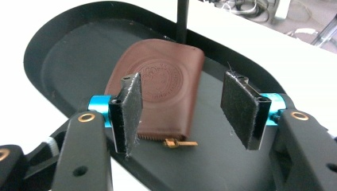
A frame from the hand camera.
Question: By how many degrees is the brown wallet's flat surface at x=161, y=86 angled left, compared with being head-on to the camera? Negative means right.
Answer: 6

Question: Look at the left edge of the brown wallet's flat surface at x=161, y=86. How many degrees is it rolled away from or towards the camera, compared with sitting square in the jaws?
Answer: 4° away

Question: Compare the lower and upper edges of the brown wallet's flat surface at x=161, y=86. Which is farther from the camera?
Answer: Upper

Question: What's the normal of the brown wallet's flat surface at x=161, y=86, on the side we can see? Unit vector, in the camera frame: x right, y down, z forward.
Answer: [-0.06, -0.49, -0.87]

